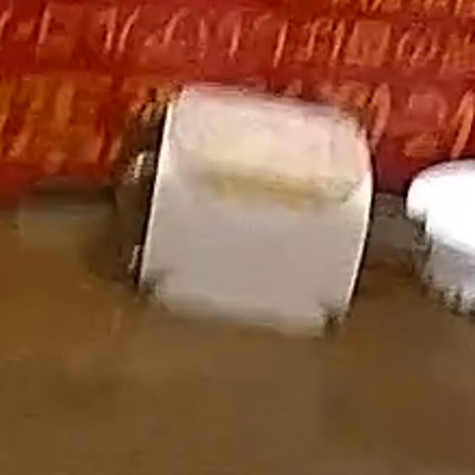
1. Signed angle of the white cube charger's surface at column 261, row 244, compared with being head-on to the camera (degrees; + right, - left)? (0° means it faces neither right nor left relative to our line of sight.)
0
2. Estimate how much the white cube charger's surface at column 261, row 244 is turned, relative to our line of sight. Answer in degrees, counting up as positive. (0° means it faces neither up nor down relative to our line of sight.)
-23
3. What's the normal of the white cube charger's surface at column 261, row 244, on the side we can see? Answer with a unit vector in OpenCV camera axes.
(-0.02, 0.39, -0.92)
